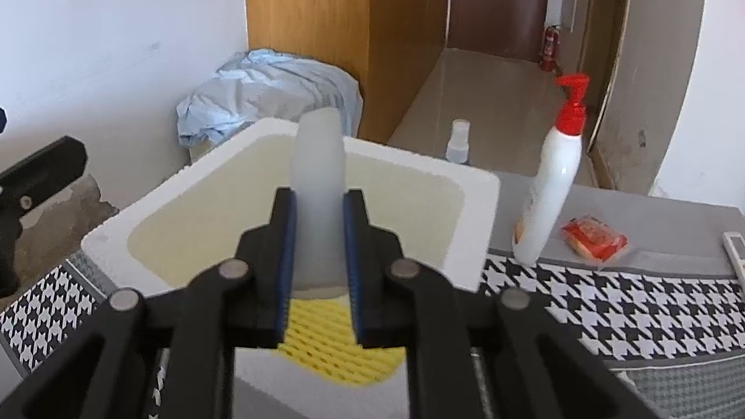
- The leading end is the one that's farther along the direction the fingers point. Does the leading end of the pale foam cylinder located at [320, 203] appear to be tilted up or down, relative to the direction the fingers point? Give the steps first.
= Ends: upper [317, 108]; lower [323, 298]
Axis, lower to upper (right, down, forward): [-0.13, -0.76, 0.63]
Fingers: [-0.13, -0.52, 0.85]
Result: Up
